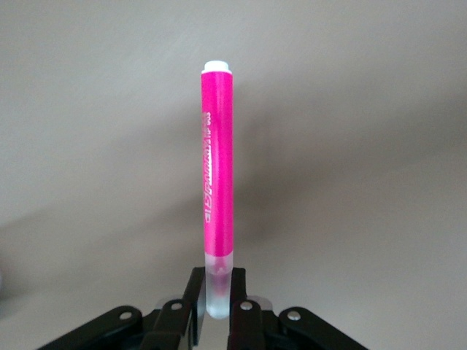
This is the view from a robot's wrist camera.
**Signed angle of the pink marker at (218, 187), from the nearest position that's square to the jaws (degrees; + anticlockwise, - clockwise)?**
-2

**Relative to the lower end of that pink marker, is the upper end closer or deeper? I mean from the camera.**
closer

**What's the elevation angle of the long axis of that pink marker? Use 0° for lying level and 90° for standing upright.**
9°

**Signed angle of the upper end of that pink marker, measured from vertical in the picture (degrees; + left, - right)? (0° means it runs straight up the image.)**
0

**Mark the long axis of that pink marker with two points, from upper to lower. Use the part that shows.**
(218, 60) and (219, 318)

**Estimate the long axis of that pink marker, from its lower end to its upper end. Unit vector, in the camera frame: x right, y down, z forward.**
(0.01, -0.99, -0.17)

